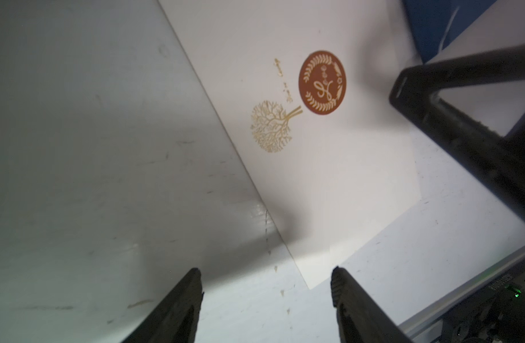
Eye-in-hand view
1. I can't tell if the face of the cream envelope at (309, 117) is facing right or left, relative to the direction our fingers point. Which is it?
right
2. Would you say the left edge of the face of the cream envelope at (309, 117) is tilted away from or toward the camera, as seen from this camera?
toward the camera
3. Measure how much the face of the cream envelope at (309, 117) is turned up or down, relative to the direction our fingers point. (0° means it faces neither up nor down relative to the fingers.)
13 degrees up
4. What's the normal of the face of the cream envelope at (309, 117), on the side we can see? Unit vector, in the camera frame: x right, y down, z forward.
(0.29, 0.23, -0.93)
